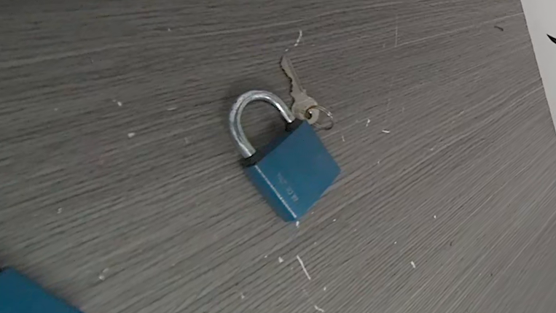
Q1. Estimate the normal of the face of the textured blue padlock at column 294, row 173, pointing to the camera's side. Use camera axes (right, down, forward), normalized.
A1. (0.54, -0.12, -0.83)

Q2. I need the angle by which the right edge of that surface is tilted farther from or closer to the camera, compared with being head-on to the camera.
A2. Farther by 34 deg

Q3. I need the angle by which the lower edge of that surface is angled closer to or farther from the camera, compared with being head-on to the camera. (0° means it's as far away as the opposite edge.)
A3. Closer by 7 deg

